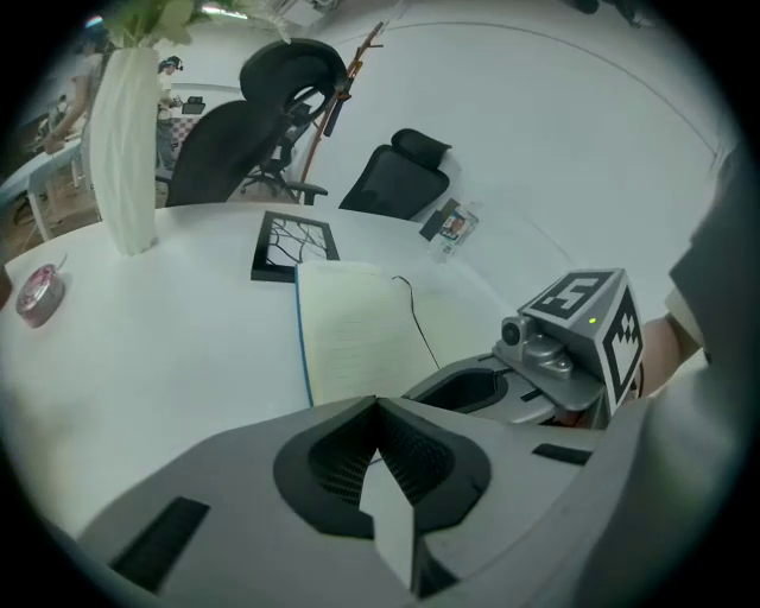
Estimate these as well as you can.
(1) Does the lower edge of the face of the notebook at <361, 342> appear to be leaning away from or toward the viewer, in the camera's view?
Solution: Toward the viewer.
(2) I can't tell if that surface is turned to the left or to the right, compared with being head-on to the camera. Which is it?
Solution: To the right.
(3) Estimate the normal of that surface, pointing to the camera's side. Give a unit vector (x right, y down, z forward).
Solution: (0.47, -0.64, -0.61)
